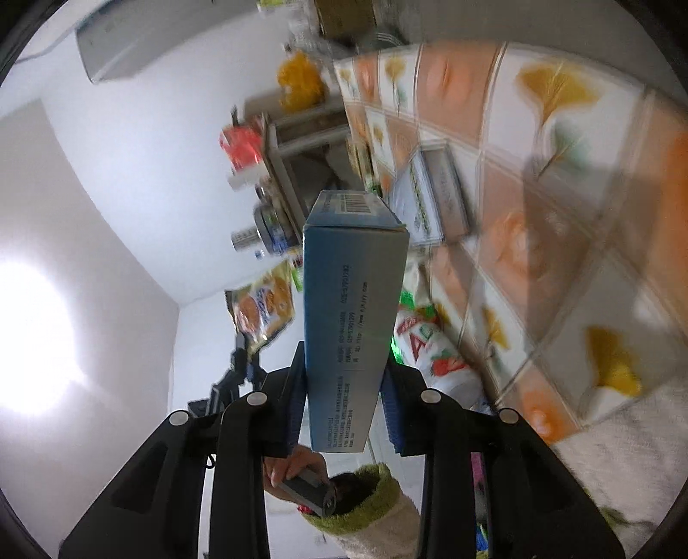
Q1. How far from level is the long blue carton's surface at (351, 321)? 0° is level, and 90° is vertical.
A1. 84 degrees

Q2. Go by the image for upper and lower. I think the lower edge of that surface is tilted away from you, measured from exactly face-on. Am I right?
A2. Yes

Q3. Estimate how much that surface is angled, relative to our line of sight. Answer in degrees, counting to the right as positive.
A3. 2

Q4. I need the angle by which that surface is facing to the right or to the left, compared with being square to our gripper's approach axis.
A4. 0 degrees

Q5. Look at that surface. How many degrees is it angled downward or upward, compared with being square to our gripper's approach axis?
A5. Down by 13 degrees

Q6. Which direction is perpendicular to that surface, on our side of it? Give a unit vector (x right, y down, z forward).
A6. (0.01, 0.44, -0.90)

